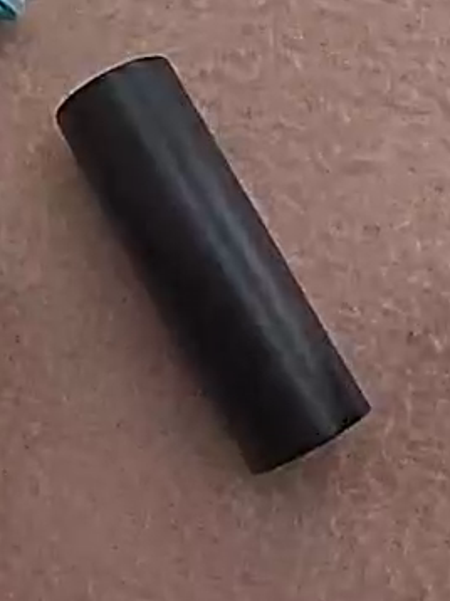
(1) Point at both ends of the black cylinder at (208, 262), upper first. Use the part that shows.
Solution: (101, 72) and (319, 449)
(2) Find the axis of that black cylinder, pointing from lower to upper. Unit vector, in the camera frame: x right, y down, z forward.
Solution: (-0.50, -0.87, 0.05)
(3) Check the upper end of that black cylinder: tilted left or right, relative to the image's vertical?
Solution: Left
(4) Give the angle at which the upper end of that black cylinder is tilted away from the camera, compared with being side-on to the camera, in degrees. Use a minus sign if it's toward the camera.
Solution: 6
